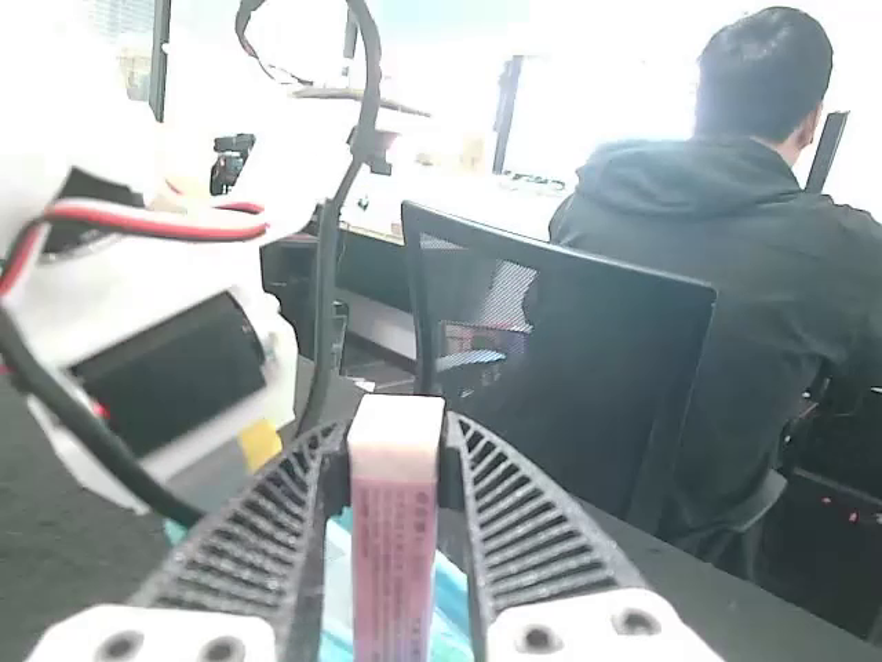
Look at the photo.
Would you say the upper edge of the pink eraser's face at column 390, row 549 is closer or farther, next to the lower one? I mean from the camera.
Closer.
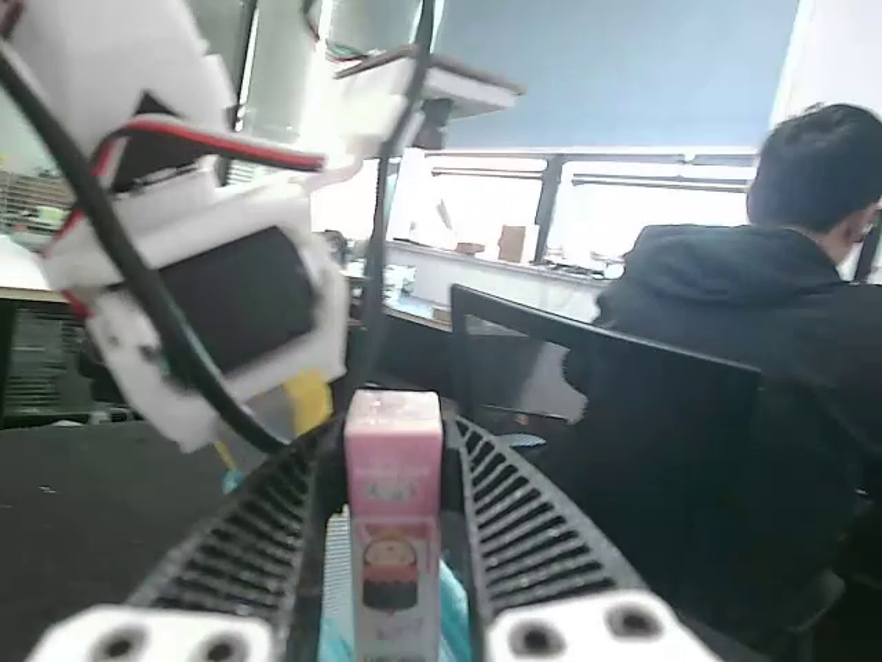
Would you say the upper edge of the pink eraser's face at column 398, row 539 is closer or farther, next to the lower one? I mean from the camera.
Closer.
